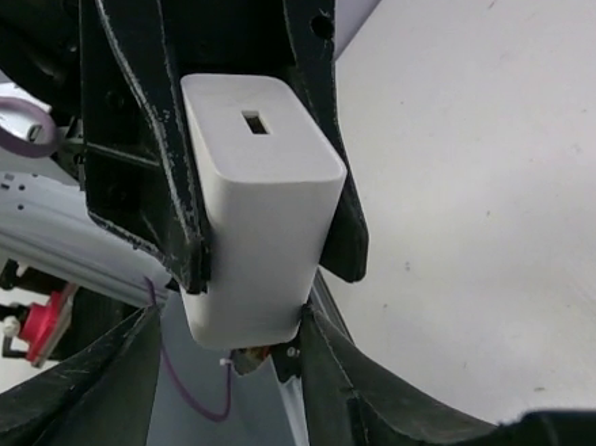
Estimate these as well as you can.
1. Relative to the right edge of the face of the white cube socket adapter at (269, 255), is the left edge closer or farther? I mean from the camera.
closer
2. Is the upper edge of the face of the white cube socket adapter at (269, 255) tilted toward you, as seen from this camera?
yes
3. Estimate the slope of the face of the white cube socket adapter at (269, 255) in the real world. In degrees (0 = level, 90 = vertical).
85°
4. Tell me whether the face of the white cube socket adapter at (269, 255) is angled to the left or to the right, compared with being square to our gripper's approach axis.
right
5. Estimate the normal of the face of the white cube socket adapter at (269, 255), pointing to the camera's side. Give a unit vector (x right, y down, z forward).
x=0.29, y=0.59, z=-0.75
